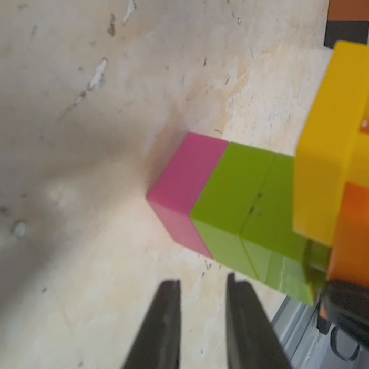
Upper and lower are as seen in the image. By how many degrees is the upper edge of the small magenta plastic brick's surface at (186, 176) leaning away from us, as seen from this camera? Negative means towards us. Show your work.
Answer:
Normal (right, down, forward): [-0.33, -0.53, -0.78]
Result: 35
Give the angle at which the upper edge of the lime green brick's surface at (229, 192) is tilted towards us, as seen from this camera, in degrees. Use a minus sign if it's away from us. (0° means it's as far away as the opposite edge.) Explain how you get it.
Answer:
Normal (right, down, forward): [-0.32, -0.54, -0.78]
Result: -32
